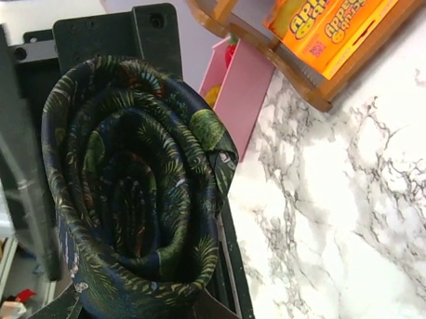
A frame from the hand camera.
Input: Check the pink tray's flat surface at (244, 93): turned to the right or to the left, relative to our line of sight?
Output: right
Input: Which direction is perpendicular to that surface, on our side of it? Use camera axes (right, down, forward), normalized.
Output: x=0.57, y=0.03, z=-0.82
